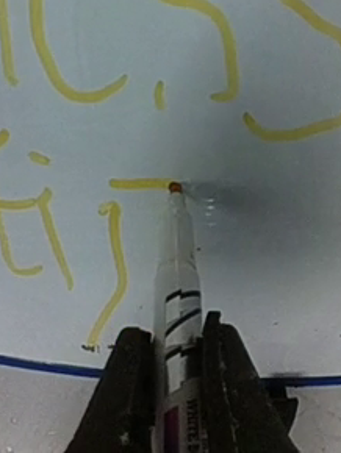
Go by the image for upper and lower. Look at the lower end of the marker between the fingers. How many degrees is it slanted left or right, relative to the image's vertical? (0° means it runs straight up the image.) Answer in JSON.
{"direction": "none", "degrees": 0}
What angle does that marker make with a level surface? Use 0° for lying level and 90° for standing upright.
41 degrees
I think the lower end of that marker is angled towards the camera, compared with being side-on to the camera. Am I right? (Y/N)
Y
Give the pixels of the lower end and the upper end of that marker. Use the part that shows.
(178, 452) and (177, 183)
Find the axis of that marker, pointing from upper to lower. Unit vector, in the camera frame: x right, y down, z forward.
[-0.01, 0.52, -0.86]
